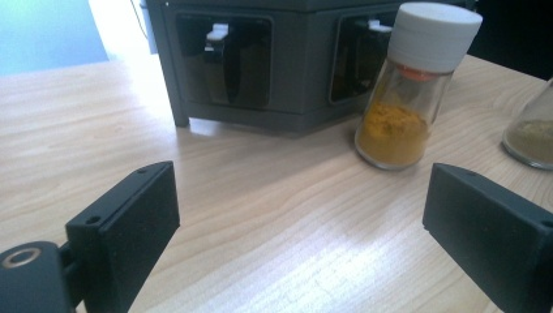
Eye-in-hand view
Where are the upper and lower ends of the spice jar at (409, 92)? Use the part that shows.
(443, 4) and (380, 167)
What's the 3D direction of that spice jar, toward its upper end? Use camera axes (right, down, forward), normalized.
x=0.06, y=-0.77, z=-0.64
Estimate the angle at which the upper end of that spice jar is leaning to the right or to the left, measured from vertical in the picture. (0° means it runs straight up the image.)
21° right.
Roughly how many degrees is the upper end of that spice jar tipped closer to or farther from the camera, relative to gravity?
1° farther.
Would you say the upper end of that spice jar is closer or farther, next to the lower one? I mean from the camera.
Closer.
